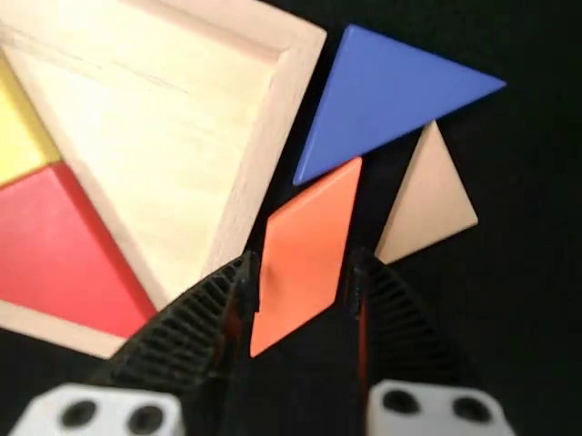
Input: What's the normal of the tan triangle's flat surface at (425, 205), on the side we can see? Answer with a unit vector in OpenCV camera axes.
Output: x=0.01, y=0.28, z=-0.96
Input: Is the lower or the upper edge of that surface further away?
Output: lower
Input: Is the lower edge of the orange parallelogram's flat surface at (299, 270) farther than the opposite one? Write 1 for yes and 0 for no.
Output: 1
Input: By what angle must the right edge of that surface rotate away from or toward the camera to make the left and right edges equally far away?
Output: turn it 6 degrees toward the camera
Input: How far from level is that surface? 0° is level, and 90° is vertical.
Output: 2 degrees
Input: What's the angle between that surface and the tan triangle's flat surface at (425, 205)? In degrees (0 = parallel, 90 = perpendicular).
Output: 4 degrees
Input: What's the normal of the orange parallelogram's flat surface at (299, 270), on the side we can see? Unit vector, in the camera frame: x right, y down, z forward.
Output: x=0.08, y=0.26, z=-0.96
